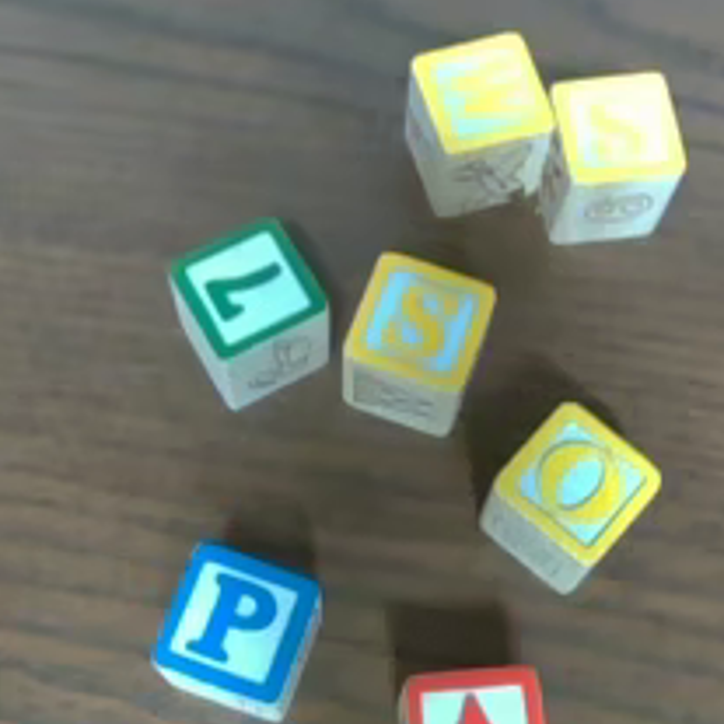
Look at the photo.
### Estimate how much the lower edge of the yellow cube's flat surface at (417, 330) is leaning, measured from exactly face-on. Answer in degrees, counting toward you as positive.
25

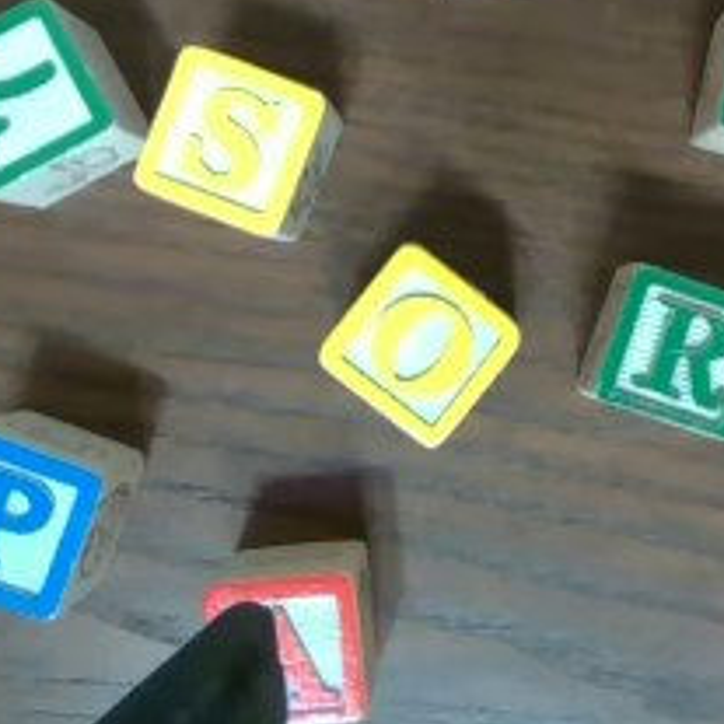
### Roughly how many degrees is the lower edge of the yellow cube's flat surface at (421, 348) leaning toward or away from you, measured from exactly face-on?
Away by 4 degrees

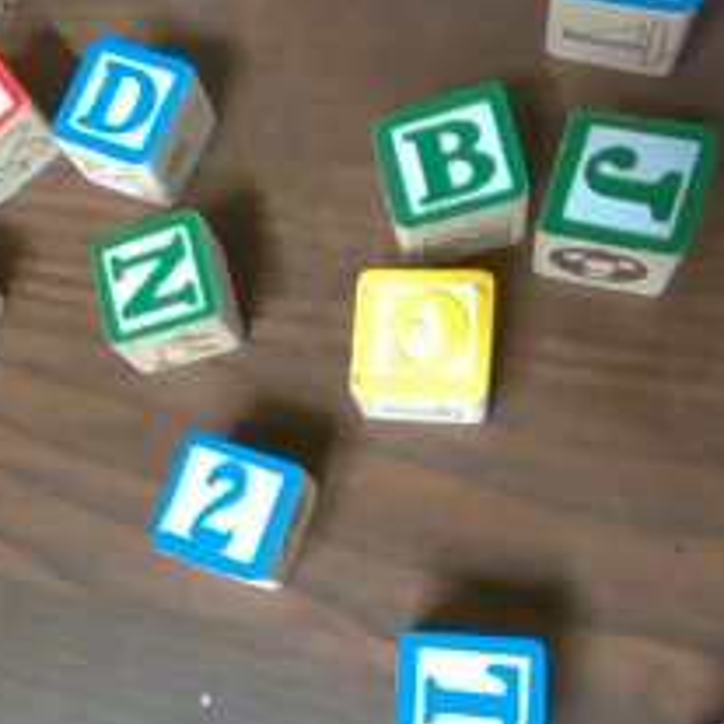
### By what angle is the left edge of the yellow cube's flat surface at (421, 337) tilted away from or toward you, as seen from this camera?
Away by 4 degrees

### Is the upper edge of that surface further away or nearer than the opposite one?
Further away

